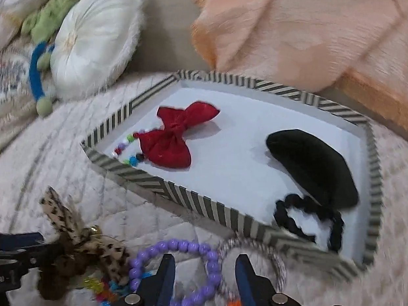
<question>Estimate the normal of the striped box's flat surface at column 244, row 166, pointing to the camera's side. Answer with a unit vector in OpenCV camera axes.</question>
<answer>[-0.11, -0.74, -0.67]</answer>
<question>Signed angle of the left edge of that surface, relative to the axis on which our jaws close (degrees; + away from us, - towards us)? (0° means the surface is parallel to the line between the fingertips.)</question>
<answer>7</answer>
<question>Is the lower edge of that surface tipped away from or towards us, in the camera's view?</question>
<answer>towards</answer>
